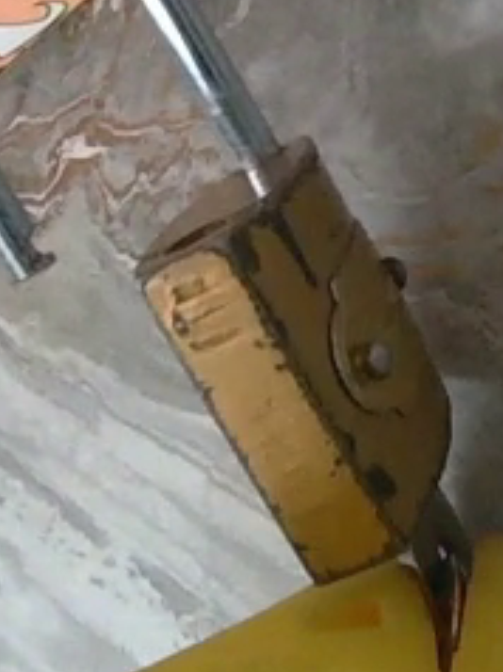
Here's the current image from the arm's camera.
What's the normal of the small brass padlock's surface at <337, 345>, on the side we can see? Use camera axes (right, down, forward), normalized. (0.74, -0.26, -0.62)
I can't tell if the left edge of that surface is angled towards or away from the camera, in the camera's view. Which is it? Towards.
